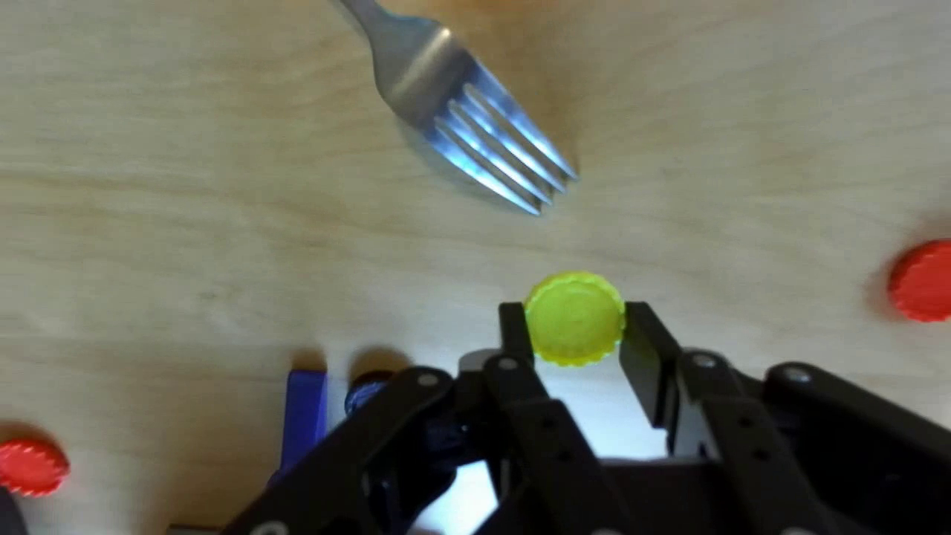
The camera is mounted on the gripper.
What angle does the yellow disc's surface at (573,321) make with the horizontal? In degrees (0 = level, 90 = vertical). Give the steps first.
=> Normal (right, down, forward): (-0.04, 0.31, -0.95)
Up: (-0.03, 0.46, -0.89)
Result: 10°
